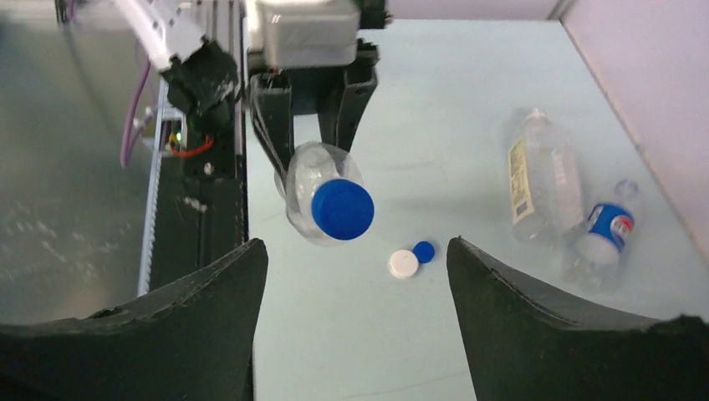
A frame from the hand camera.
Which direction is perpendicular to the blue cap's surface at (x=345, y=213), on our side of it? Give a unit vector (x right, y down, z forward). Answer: (0.19, 0.01, -0.98)
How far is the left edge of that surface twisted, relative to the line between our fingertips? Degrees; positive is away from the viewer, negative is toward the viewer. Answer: -12
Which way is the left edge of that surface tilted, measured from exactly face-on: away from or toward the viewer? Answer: toward
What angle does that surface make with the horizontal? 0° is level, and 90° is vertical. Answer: 28°
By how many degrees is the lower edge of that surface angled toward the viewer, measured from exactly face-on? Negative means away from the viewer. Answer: -3
